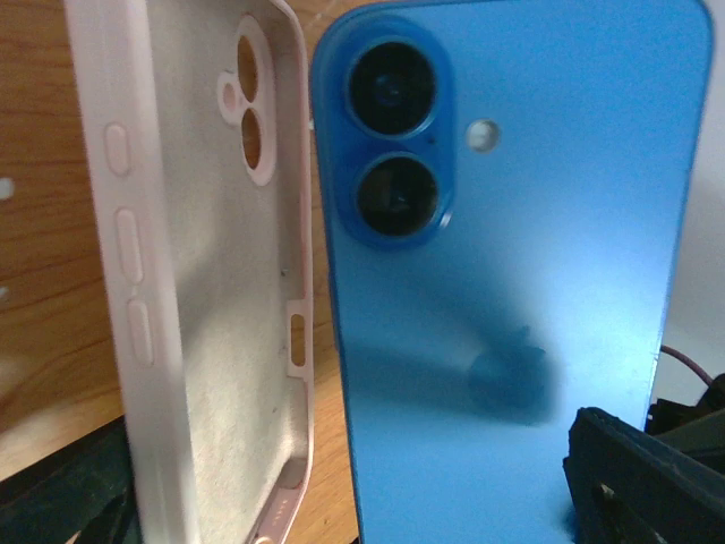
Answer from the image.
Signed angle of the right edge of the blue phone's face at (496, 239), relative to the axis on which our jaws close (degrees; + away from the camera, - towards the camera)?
2
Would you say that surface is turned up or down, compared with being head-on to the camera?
Down.
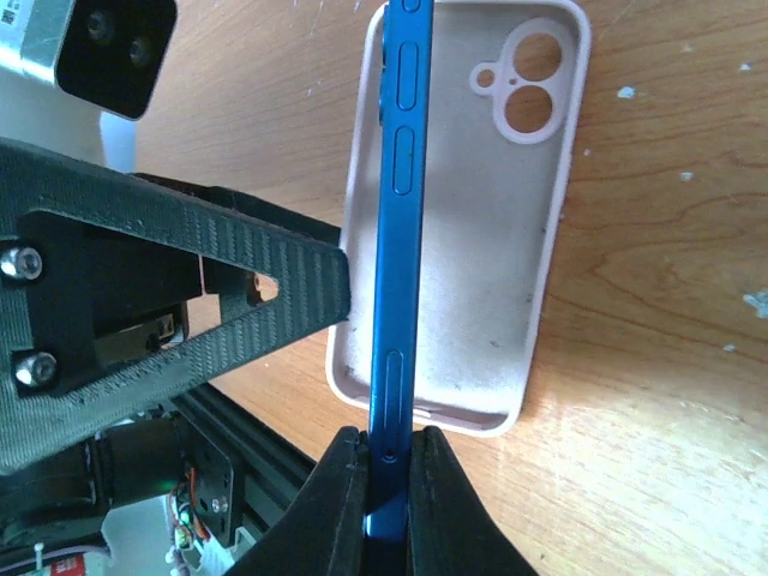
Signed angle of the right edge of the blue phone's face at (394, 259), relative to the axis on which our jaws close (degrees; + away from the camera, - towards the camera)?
1
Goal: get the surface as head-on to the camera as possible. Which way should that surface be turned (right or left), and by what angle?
Turn it left by 1°.
